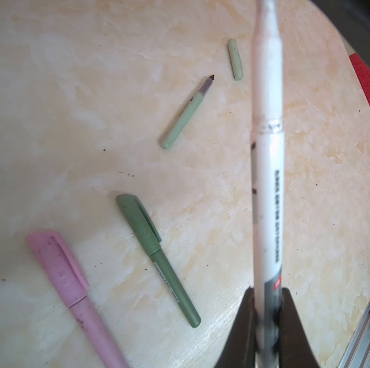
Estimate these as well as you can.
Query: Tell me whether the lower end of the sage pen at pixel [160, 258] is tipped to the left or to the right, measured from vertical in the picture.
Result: Right
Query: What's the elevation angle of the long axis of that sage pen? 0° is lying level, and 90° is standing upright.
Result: 2 degrees
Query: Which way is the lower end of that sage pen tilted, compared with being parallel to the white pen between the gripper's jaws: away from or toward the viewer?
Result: Toward
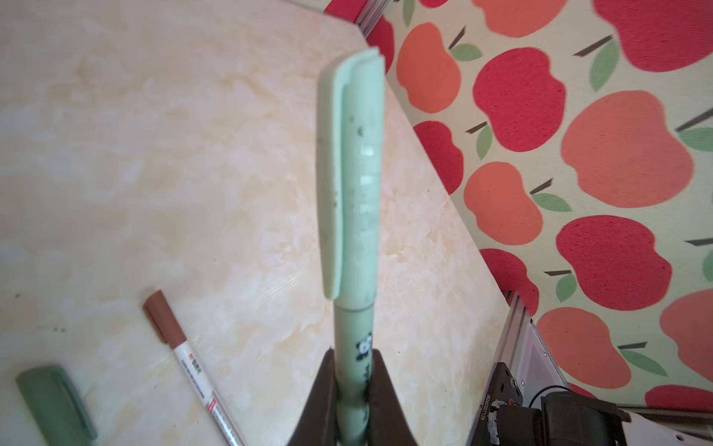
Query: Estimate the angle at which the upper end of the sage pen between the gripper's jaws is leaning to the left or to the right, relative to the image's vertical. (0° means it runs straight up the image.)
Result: Left by 1 degree
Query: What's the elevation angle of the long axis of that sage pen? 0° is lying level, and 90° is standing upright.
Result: 35 degrees
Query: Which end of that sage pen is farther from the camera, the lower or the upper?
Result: Lower
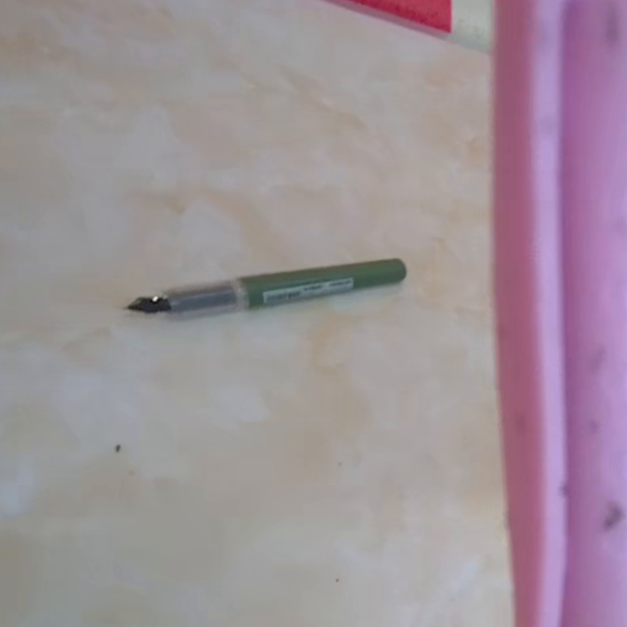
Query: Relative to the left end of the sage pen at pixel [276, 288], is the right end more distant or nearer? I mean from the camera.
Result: More distant
